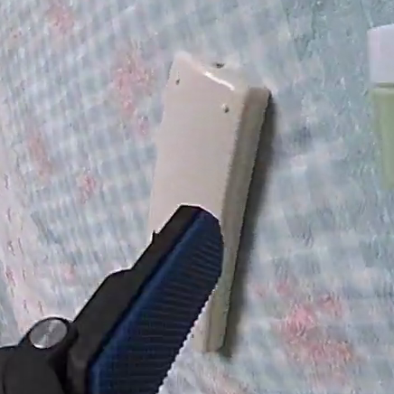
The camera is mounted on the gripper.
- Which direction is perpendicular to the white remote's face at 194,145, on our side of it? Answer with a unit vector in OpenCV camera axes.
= [-0.74, 0.22, -0.64]
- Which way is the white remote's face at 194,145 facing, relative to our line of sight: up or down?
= down
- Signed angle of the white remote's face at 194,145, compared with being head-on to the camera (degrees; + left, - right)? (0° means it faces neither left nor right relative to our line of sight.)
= 49
